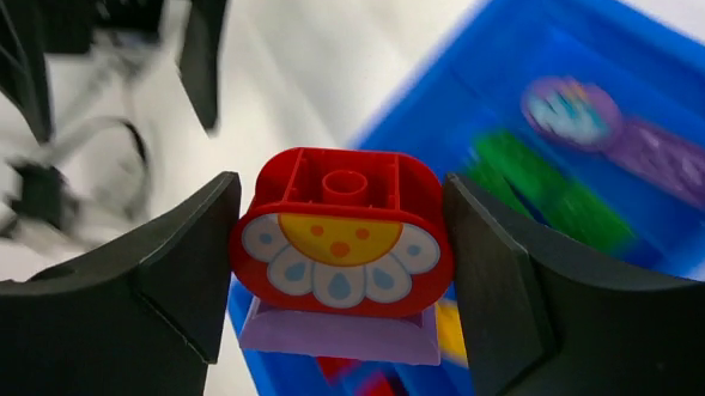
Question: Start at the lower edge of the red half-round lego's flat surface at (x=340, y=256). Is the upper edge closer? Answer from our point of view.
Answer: yes

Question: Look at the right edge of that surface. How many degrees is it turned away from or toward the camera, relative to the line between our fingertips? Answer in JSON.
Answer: {"direction": "toward", "degrees": 5}

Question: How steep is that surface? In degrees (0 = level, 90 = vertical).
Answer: 55°

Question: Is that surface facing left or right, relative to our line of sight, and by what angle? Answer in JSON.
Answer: {"direction": "left", "degrees": 8}

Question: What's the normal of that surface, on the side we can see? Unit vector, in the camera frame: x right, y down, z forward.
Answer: x=-0.08, y=0.57, z=-0.82

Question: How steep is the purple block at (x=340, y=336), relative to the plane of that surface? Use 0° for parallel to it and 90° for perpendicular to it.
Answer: 1°

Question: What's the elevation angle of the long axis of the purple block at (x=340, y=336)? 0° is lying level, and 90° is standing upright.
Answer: 31°

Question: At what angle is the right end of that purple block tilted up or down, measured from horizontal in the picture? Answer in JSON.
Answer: {"direction": "down", "degrees": 5}

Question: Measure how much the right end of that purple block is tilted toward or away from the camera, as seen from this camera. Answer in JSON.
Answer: {"direction": "toward", "degrees": 5}

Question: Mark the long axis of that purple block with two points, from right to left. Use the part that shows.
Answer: (x=439, y=345) and (x=241, y=327)

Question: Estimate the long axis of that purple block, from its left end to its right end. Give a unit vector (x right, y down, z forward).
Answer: x=0.99, y=0.06, z=-0.08

